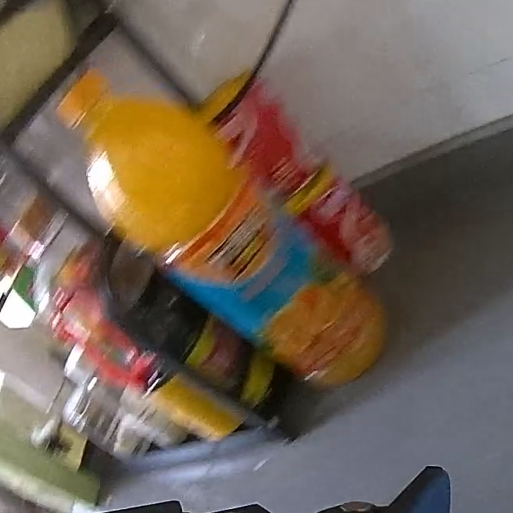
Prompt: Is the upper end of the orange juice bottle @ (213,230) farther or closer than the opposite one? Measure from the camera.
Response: closer

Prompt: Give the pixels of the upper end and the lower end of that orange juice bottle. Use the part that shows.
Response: (78,79) and (363,374)

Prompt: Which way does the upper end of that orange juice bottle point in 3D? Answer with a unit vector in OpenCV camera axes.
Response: [-0.67, -0.65, -0.34]

